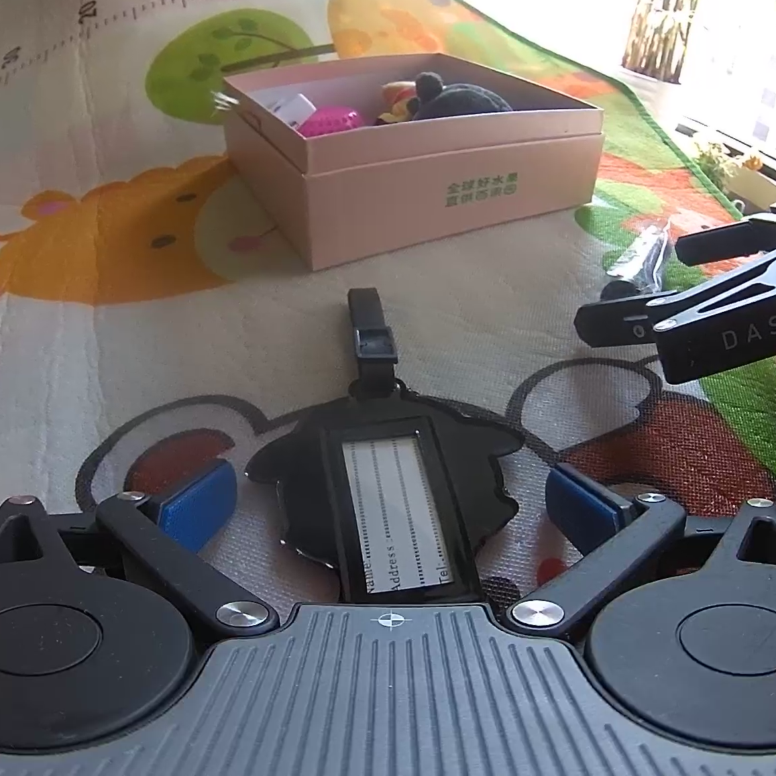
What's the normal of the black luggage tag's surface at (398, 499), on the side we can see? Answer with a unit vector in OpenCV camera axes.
x=-0.01, y=-0.67, z=-0.74

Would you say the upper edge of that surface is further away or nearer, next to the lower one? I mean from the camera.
further away

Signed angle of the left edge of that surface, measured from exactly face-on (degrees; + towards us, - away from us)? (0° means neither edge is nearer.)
1

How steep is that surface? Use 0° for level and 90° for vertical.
1 degree

